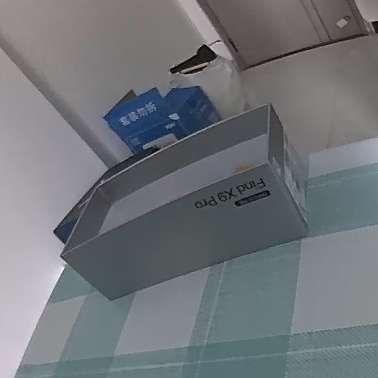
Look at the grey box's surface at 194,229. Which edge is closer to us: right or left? The right edge
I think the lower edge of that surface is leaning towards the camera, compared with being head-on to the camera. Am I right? No
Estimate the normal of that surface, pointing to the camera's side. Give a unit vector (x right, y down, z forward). [-0.17, 0.57, -0.80]
